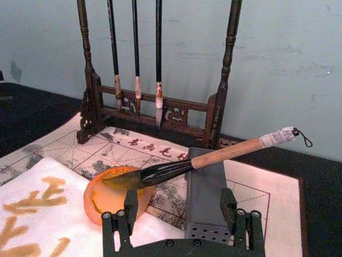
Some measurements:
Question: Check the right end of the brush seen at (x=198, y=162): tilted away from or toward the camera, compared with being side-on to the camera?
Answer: toward

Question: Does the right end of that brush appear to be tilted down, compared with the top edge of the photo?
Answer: no

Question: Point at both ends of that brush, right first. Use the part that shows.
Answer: (x=298, y=132) and (x=104, y=190)

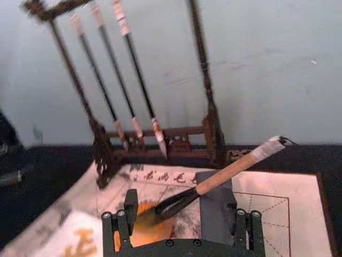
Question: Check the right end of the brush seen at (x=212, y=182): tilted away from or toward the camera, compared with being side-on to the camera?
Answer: toward

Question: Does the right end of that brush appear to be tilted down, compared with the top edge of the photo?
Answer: no

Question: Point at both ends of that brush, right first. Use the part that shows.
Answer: (x=287, y=136) and (x=138, y=226)

